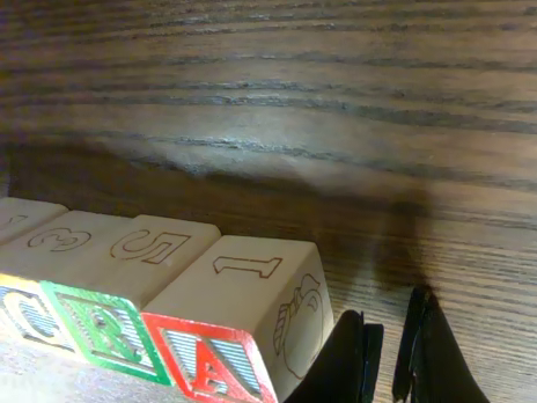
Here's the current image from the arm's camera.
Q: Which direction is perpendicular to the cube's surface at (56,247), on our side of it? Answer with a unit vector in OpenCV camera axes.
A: [-0.22, -0.87, -0.44]
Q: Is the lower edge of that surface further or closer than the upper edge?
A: closer
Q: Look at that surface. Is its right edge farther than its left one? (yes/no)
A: no
